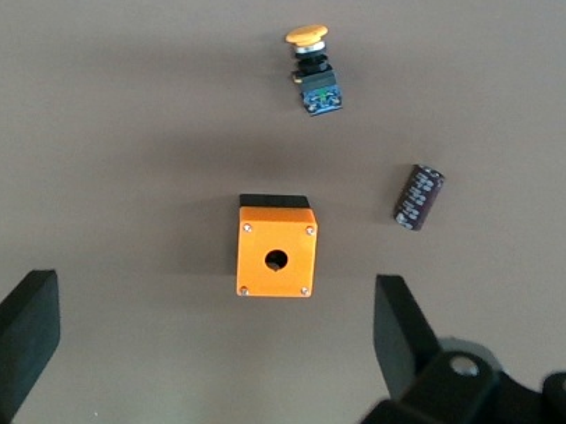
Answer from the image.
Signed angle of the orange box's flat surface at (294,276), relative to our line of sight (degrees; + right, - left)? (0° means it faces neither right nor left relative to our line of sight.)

6

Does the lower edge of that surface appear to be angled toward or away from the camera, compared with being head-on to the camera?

Away

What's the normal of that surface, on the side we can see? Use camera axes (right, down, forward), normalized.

(0.07, 0.42, -0.90)

